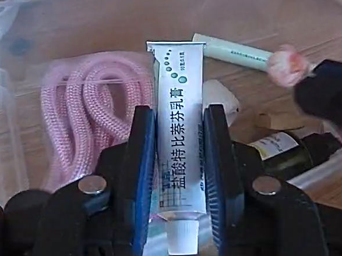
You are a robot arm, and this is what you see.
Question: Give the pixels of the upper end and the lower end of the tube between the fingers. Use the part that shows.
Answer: <177, 41> and <182, 255>

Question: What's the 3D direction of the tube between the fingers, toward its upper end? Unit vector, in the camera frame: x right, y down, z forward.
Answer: (-0.02, -1.00, 0.05)

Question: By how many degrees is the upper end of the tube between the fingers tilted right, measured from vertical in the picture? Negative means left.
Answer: -1

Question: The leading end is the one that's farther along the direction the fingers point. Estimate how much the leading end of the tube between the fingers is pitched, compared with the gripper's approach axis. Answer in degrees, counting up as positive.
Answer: 56

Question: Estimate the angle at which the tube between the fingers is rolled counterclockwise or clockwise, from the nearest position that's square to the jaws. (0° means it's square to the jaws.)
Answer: counterclockwise by 2°

